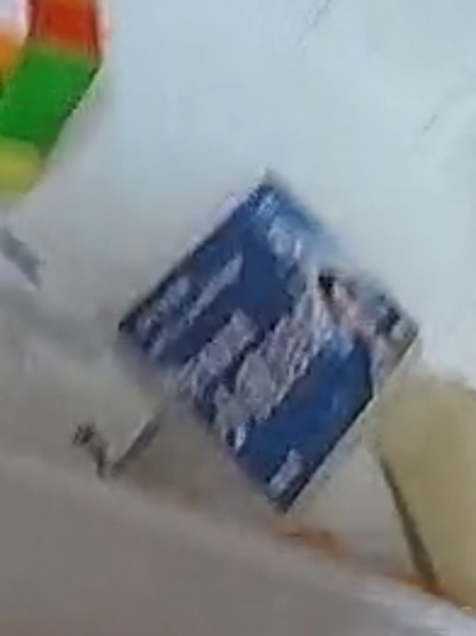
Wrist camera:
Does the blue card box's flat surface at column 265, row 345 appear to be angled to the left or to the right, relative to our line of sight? to the right
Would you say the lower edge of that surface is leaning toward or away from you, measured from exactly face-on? toward me
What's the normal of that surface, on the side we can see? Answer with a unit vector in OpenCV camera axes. [0.55, -0.53, -0.65]
